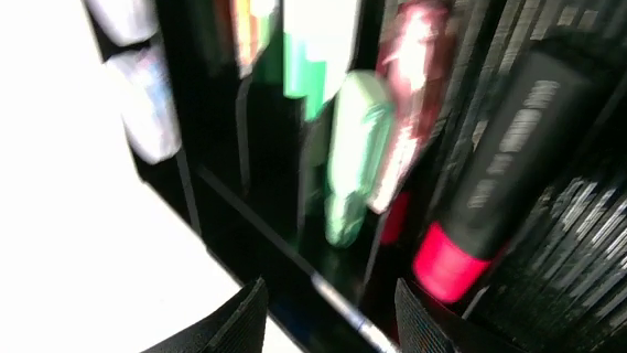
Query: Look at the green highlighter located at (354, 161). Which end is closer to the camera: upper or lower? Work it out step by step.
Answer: Ends: lower (340, 247); upper (370, 71)
Axis, upper to lower (right, down, forward): x=-0.06, y=0.73, z=0.68
Result: the upper end
